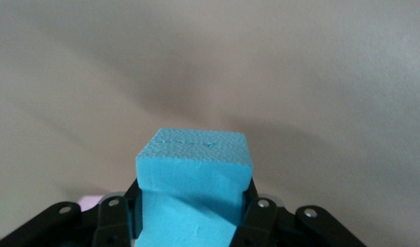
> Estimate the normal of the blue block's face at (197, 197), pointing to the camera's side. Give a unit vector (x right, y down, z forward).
x=-0.03, y=0.25, z=-0.97
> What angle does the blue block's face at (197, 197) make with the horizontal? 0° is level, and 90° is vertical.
17 degrees
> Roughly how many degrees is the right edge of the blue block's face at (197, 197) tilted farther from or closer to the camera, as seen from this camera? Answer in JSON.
{"direction": "closer", "degrees": 5}
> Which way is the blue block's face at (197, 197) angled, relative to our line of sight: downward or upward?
down
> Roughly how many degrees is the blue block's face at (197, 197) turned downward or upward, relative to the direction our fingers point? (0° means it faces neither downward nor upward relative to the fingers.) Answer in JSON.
{"direction": "down", "degrees": 3}
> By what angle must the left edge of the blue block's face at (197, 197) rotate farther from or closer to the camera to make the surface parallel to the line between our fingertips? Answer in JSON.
{"turn": "closer", "degrees": 1}
